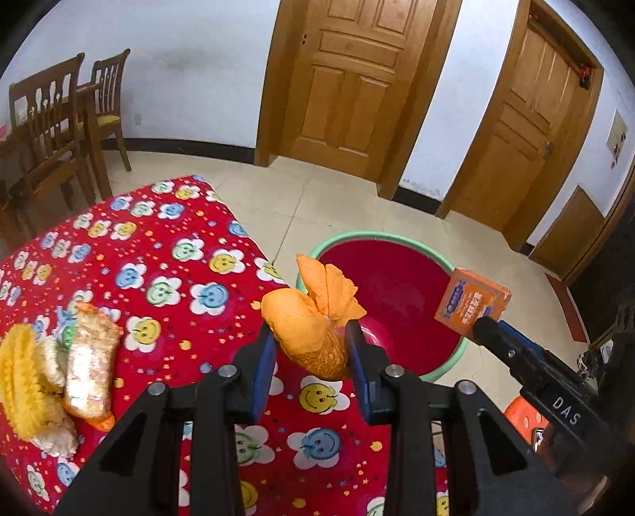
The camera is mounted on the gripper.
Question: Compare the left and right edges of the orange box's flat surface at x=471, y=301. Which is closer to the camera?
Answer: Right.

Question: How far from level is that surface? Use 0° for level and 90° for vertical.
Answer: 76°.

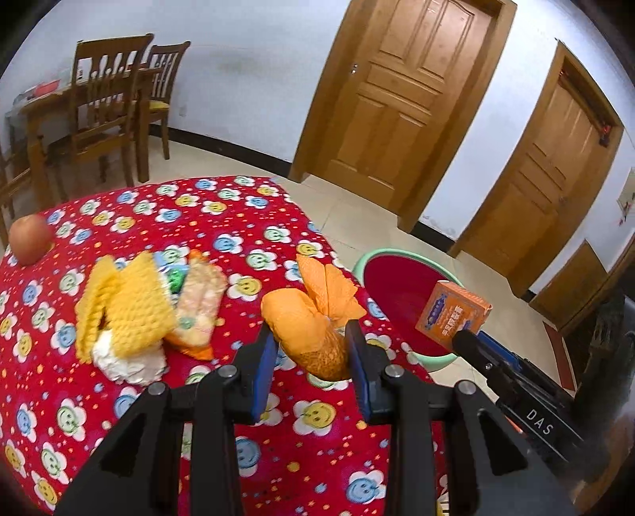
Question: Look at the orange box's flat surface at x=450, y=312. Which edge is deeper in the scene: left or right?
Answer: Left.

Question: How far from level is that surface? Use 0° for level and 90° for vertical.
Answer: 74°.

